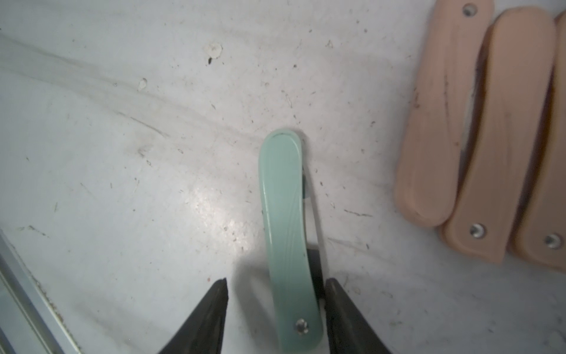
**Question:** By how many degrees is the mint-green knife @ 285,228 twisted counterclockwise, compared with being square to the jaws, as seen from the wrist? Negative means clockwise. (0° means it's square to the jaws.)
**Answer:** 8

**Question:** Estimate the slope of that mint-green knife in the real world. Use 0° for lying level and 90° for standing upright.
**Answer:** 0 degrees

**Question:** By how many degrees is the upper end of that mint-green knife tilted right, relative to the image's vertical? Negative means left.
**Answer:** -6

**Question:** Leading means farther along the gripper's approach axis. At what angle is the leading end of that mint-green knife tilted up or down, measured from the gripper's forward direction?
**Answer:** 59 degrees up

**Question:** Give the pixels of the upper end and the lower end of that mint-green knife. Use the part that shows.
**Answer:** 274,130 and 299,351

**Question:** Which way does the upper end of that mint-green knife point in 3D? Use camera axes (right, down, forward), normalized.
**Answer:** (-0.12, -0.99, 0.08)

